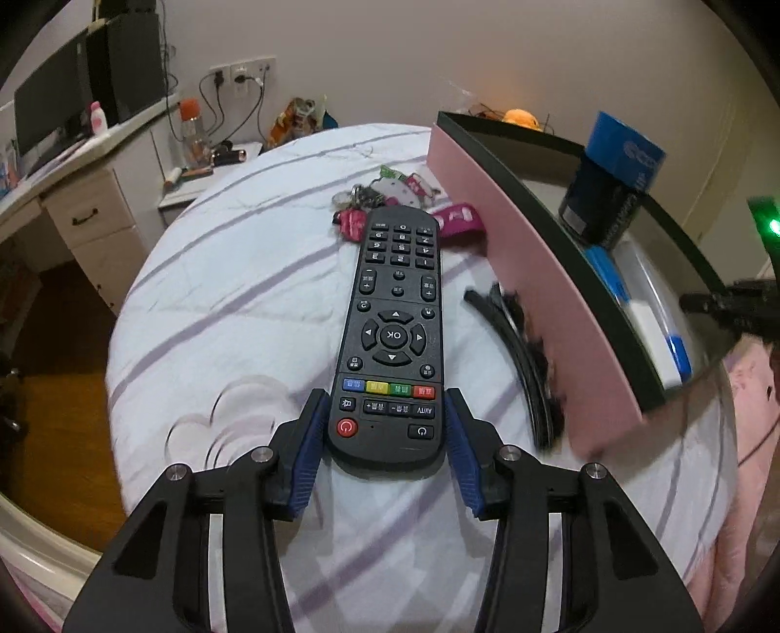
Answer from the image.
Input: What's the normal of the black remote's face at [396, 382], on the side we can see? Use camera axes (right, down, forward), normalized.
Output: (0.06, -0.57, -0.82)
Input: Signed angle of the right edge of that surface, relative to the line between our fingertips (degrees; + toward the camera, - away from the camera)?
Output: -2
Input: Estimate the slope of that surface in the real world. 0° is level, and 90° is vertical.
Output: 5°
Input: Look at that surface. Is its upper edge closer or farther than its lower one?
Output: farther
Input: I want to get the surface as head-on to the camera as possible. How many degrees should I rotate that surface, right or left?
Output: turn it left by 5°
